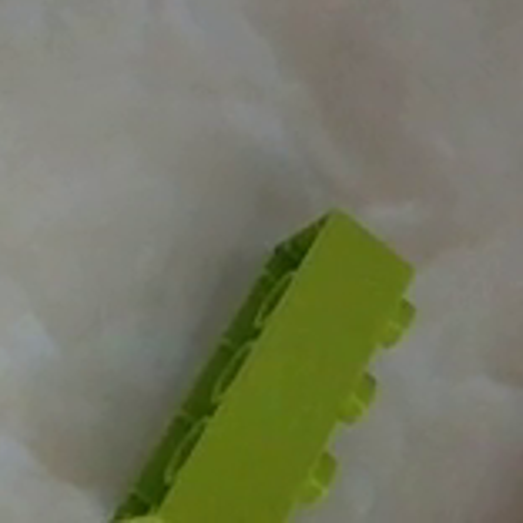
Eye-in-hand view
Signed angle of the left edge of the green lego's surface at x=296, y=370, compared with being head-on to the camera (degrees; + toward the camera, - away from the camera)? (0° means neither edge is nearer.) 22
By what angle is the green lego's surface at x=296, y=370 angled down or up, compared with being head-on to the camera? 10 degrees up.
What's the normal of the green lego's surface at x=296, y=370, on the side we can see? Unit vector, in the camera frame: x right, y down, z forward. (0.35, -0.22, -0.91)
